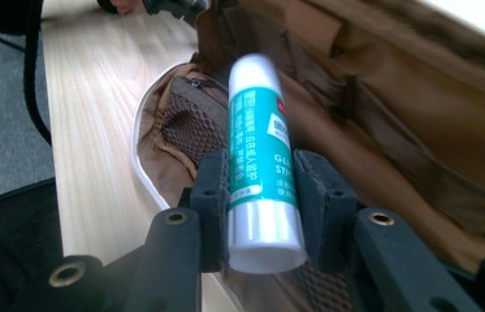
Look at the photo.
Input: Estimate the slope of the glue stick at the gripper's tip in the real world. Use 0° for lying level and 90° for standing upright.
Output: 2 deg
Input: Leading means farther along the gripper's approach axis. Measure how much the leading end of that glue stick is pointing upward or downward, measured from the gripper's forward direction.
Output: 37 deg up
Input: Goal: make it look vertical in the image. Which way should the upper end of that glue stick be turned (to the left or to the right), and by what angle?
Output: turn it 2 deg right
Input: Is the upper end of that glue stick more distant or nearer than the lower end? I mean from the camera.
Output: more distant
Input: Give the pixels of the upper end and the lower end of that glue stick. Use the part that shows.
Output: [256, 54] and [263, 273]
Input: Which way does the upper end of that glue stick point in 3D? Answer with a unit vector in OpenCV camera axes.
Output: x=0.01, y=-0.82, z=0.57
